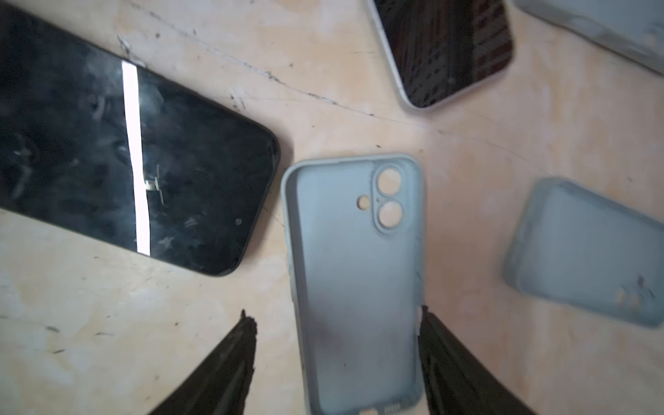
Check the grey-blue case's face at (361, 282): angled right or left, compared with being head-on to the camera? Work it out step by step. Normal (right, down, forward): [0.18, 0.16, -0.97]
Result: right
